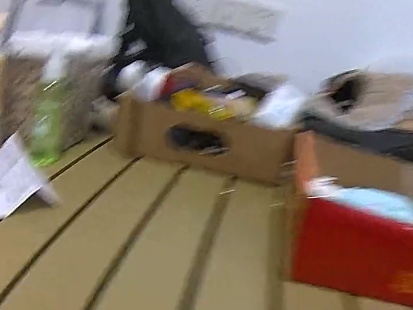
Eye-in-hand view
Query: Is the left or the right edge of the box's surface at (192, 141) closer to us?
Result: right
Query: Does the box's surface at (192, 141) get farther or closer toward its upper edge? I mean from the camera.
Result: closer
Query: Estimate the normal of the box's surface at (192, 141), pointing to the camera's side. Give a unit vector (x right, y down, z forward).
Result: (-0.16, 0.29, -0.94)
